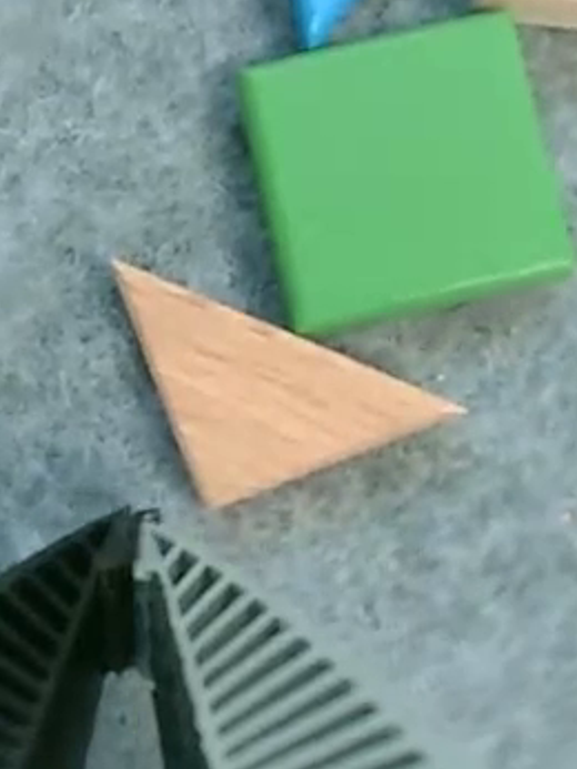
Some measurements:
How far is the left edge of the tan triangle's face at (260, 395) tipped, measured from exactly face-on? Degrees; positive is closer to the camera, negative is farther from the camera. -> 0
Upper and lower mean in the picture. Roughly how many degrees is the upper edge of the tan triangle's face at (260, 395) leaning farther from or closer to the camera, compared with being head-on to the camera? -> 3° farther from the camera.
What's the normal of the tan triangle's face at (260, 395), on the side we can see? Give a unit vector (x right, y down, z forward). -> x=0.03, y=-0.07, z=-1.00
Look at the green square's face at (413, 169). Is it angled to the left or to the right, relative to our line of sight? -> To the right.
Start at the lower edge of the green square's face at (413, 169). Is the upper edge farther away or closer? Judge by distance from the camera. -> Farther away.
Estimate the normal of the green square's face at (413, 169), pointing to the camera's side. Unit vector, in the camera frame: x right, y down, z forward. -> x=0.07, y=-0.09, z=-0.99
